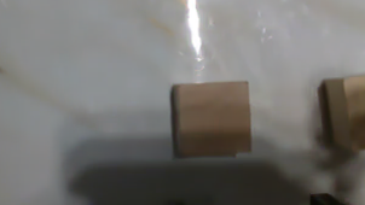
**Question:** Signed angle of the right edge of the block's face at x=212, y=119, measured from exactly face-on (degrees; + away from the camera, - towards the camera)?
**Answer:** 7

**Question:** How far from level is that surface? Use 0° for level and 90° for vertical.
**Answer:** 2°

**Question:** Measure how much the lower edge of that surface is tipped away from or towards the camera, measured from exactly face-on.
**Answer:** Away from the camera by 4°

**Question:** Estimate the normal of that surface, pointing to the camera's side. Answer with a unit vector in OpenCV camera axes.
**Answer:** [0.07, 0.04, -1.00]

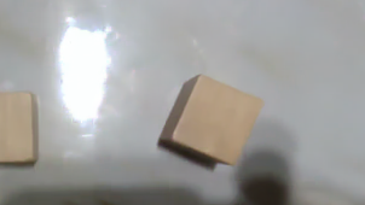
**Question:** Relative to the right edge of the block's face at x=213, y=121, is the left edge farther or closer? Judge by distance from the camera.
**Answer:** Closer

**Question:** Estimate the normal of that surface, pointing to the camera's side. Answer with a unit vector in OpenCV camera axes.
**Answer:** [0.18, -0.06, -0.98]

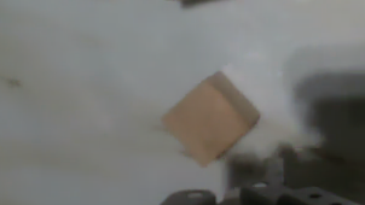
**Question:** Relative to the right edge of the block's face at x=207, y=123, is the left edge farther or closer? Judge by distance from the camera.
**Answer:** Farther

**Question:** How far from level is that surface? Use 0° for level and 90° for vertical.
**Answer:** 4°

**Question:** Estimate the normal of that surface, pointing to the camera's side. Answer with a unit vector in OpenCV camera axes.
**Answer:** [-0.33, 0.22, -0.92]

